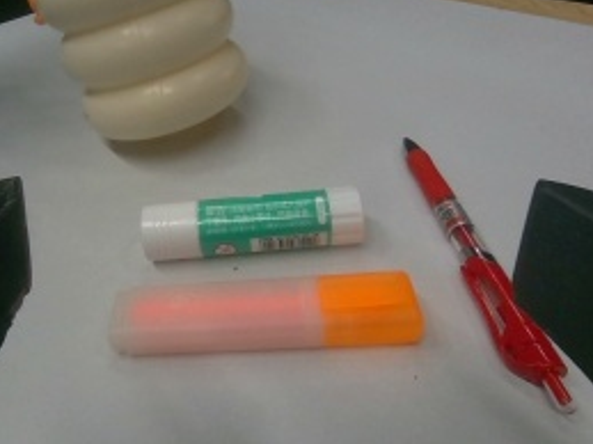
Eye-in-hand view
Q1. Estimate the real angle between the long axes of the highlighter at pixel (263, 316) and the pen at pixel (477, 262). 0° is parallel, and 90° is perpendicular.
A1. 88°

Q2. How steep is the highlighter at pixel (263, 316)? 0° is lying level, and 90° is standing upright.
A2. 1°

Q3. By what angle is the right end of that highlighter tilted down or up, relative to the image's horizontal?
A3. 4° up

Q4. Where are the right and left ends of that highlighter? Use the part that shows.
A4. (420, 304) and (111, 326)

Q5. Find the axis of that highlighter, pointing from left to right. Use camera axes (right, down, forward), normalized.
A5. x=0.99, y=-0.09, z=0.04

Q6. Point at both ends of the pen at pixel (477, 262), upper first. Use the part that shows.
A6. (407, 137) and (562, 414)

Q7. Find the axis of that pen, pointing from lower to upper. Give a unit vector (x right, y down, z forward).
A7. x=-0.12, y=-0.68, z=0.72

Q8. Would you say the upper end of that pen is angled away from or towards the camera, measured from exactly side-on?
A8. Away

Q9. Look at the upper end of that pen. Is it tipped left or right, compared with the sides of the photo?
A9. Left

